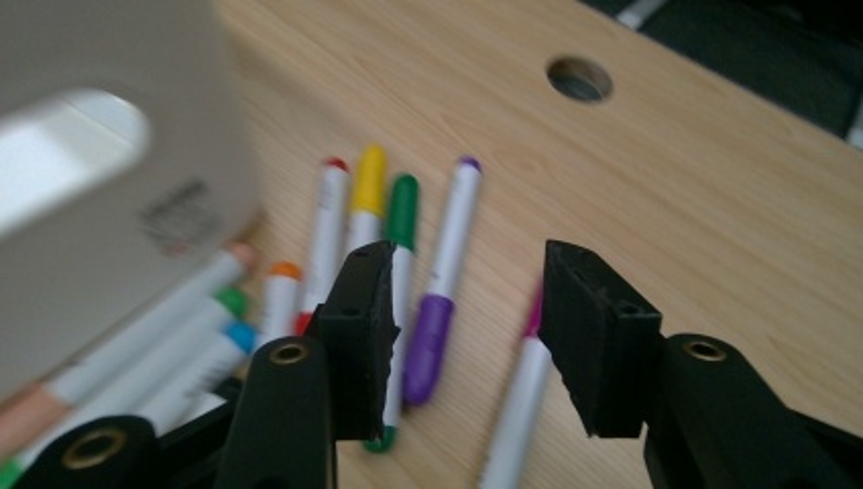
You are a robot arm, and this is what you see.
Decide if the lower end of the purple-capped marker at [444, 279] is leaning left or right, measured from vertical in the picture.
left
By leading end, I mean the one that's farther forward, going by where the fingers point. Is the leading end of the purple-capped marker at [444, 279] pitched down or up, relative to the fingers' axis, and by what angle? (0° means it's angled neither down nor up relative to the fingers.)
up by 40°
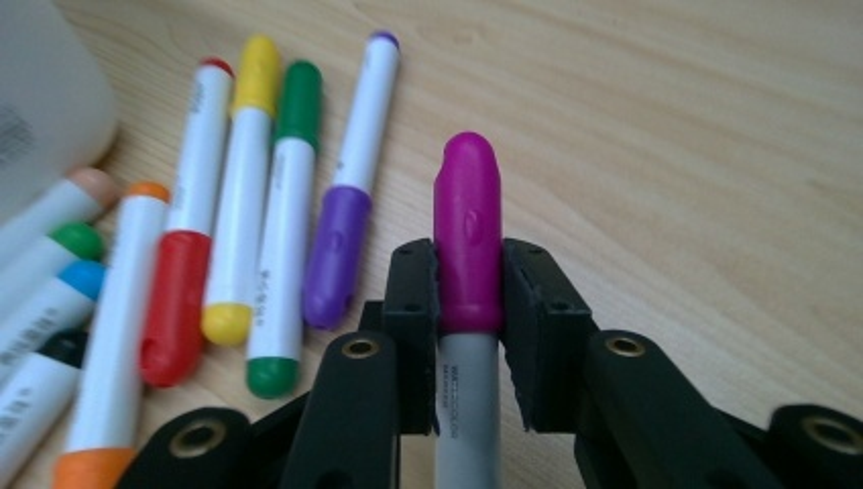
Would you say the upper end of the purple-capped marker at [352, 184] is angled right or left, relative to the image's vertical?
right
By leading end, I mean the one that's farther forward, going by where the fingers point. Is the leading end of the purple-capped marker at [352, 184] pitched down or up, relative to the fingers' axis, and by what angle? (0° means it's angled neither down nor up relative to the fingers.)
up by 42°
